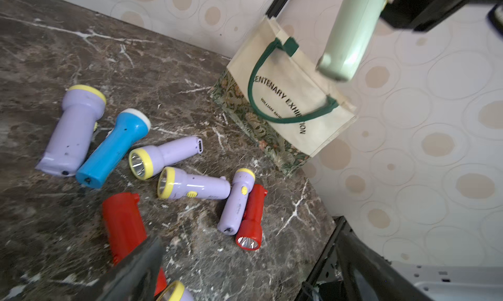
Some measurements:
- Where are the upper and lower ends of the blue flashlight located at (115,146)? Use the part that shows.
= (141,112) and (86,185)
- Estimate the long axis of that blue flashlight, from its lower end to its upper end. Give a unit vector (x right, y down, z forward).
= (0.10, -0.77, 0.63)
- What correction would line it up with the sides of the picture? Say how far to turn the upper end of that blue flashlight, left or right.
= turn it left by 37°
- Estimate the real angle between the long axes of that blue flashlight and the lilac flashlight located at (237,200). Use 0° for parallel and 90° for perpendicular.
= 11°
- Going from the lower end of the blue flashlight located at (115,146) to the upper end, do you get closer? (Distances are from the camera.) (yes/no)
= no
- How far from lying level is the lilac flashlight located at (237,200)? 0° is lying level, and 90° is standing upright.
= 4°
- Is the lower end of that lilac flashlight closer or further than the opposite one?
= closer
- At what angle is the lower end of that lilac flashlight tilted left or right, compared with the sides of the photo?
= left by 17°
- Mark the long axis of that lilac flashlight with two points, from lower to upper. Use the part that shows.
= (226,234) and (247,169)
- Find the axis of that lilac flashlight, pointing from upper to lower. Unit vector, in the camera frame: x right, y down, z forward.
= (-0.23, 0.66, -0.71)
